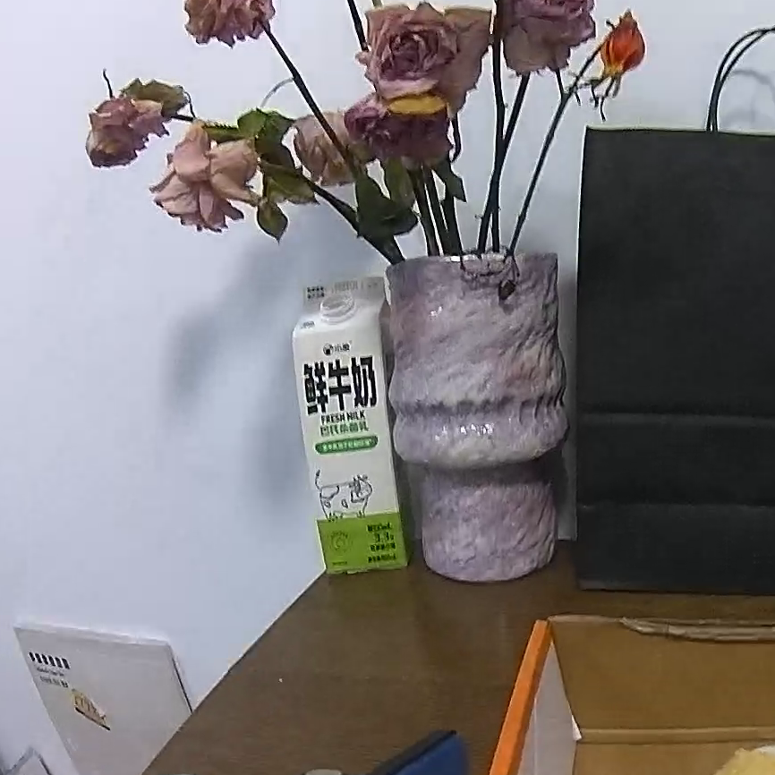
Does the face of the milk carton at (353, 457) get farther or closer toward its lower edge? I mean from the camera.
Farther.
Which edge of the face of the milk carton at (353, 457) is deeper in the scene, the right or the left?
Left.
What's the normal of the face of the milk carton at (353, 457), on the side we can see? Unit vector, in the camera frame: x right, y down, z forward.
(-0.18, 0.13, -0.97)
